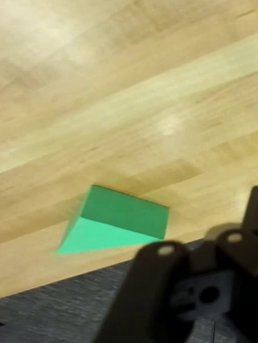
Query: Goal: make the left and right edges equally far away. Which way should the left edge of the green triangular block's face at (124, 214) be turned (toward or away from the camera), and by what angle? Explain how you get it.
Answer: Normal (right, down, forward): [0.32, -0.46, -0.83]
Result: Turn it away from the camera by 19°.
